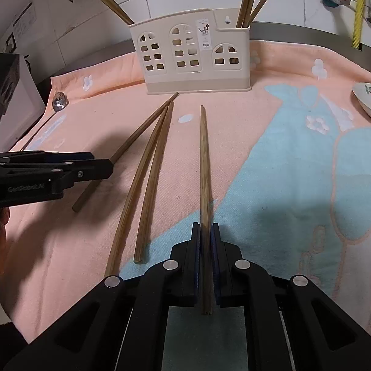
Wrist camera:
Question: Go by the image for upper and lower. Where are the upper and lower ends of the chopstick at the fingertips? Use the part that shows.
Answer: (203,105) and (207,314)

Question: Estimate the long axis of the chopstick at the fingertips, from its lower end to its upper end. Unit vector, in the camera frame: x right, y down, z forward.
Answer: [0.05, -0.77, 0.64]

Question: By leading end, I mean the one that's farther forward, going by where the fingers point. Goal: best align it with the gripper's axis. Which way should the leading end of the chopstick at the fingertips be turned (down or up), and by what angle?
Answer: Turn it down by 34°

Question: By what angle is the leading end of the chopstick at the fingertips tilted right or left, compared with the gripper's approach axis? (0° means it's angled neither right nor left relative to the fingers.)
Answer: Left by 1°

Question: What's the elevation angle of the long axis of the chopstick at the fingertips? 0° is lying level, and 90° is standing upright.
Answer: 1°

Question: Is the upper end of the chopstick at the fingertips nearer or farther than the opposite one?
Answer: Farther

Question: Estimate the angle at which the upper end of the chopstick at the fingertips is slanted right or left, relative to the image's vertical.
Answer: Left by 1°

